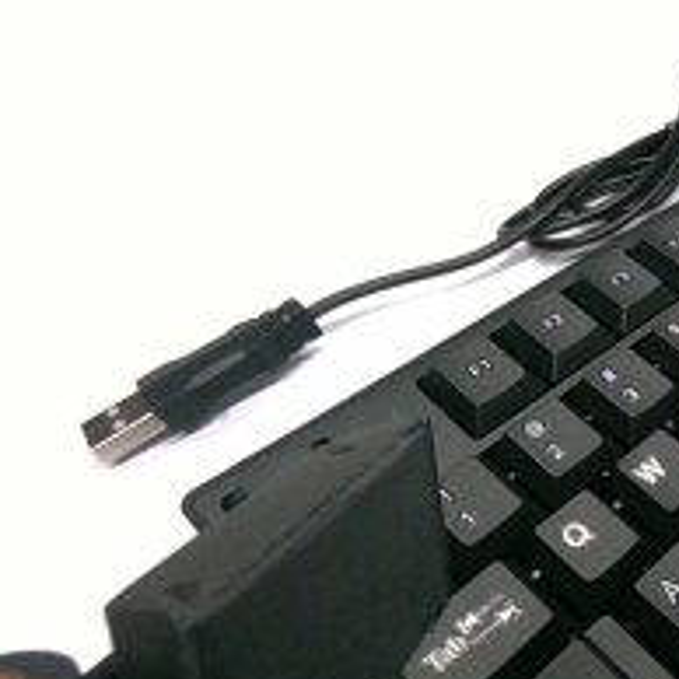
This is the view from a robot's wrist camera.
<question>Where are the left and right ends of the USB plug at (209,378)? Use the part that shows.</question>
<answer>(92,449) and (311,315)</answer>
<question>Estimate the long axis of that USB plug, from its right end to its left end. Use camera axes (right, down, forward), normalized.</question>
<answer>(-0.80, 0.58, -0.14)</answer>
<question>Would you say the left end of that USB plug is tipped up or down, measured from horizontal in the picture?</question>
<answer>Down</answer>
